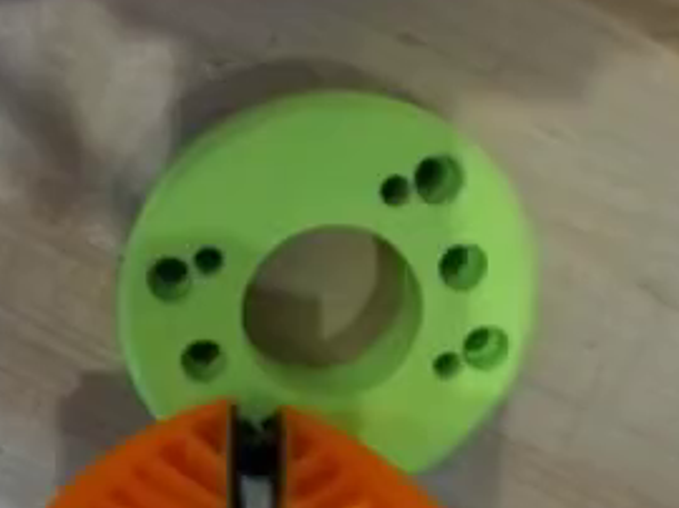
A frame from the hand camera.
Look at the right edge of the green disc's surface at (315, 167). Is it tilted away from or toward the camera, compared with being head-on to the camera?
Away.
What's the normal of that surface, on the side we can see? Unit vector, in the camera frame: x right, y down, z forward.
[0.18, 0.16, -0.97]
